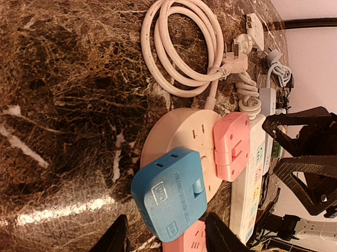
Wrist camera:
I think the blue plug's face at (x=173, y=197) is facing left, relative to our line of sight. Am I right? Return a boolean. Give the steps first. Normal (right, down, forward): [0.65, 0.10, -0.75]
Result: False
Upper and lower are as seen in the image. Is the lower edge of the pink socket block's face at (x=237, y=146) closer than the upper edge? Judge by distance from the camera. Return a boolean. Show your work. Normal (right, down, forward): [0.67, 0.11, -0.73]
Result: False
